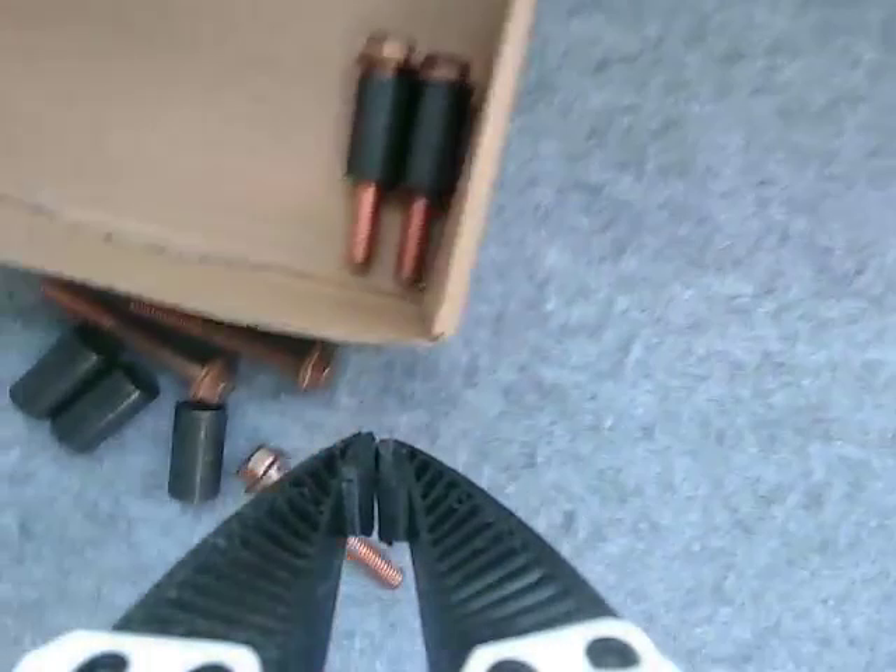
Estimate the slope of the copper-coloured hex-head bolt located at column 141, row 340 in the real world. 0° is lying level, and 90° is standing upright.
2 degrees
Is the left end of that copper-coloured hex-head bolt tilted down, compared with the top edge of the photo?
no
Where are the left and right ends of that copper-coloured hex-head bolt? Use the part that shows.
column 43, row 282 and column 230, row 392
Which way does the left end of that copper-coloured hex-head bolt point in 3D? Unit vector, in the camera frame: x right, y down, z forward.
(-0.86, -0.51, 0.00)
